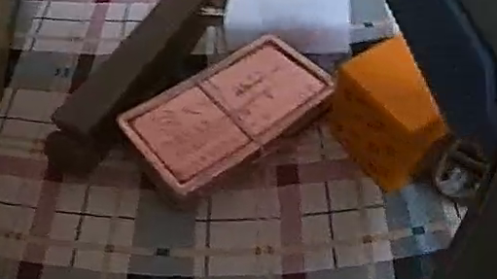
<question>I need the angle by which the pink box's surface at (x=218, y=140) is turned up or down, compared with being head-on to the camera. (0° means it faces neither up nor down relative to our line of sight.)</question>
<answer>31° up</answer>
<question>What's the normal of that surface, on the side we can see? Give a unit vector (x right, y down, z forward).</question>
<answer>[0.01, -0.51, -0.86]</answer>
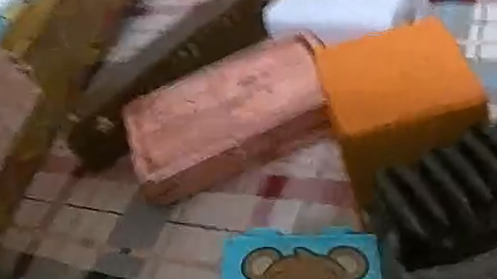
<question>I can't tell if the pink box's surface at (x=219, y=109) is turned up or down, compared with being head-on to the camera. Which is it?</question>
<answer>up</answer>
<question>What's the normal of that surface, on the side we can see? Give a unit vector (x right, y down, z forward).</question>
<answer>[-0.30, -0.63, -0.72]</answer>
